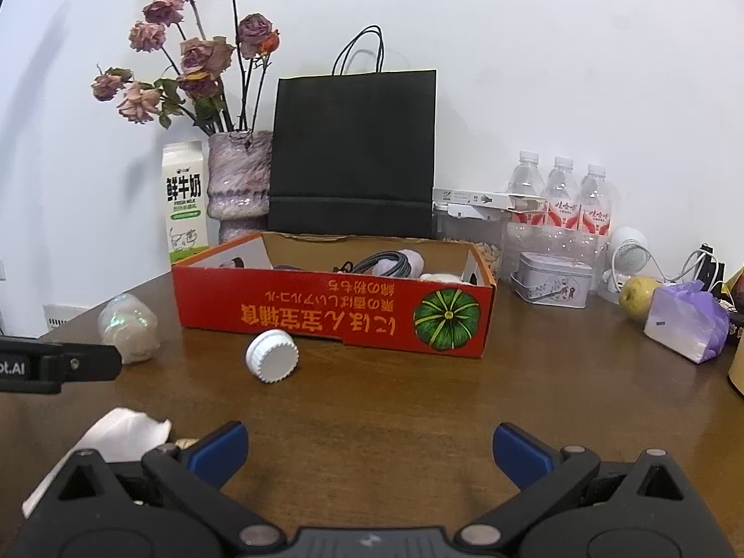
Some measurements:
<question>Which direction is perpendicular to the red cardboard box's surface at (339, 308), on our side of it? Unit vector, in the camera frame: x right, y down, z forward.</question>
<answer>(-0.17, 0.30, -0.94)</answer>
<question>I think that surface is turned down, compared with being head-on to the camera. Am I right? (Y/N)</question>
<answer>Y</answer>
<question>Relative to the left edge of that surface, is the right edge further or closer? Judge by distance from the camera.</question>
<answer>Closer</answer>
